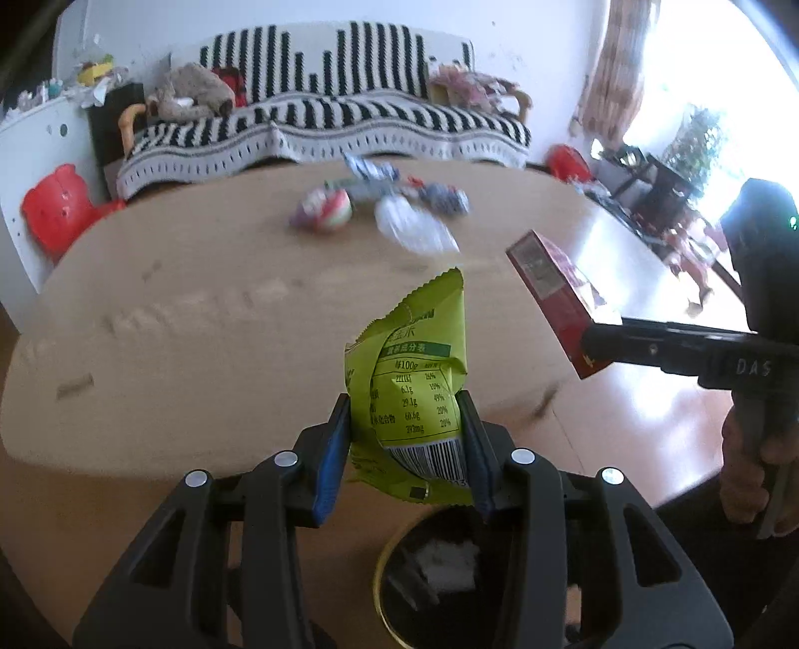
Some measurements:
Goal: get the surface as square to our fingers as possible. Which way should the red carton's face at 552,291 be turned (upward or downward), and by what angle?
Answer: Turn it 21 degrees down.
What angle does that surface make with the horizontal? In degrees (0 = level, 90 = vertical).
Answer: 54 degrees.
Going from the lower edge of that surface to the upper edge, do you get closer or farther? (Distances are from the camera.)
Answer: Farther.
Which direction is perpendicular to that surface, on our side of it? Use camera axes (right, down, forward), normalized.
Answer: [-0.57, -0.08, -0.82]
